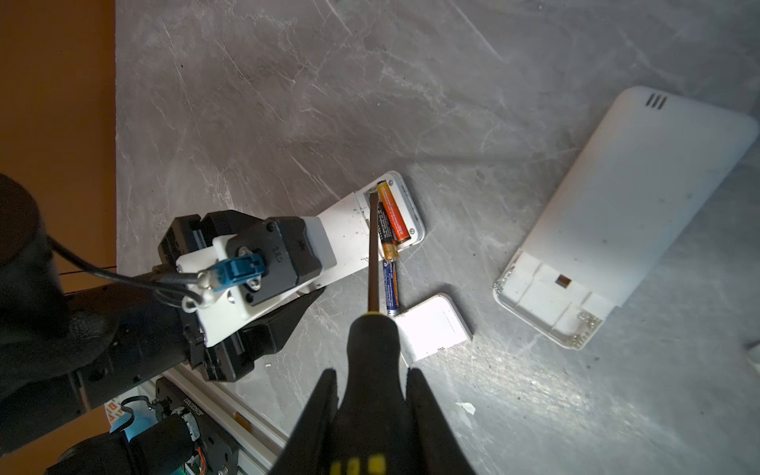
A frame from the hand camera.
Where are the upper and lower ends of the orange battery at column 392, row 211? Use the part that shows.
column 380, row 182 and column 404, row 241
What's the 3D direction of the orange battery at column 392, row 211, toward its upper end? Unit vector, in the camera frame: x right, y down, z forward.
(-0.39, -0.92, 0.10)
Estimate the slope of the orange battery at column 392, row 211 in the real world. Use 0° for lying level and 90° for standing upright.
1°.
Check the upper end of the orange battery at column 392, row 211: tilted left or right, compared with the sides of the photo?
Left.
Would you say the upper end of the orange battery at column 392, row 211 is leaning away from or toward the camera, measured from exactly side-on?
Away from the camera.
